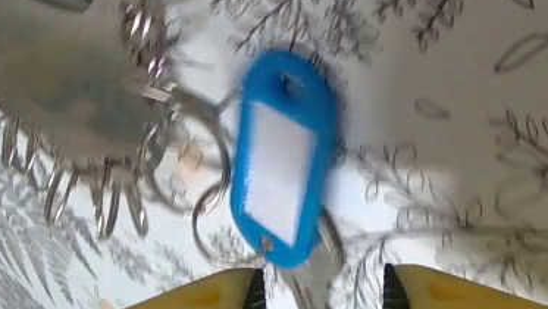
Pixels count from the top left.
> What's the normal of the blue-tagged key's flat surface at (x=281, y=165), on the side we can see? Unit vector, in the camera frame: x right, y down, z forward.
[-0.61, 0.42, -0.67]
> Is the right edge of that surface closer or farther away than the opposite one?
Closer
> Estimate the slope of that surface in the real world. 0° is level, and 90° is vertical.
6°
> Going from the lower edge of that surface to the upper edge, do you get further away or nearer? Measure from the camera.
Nearer
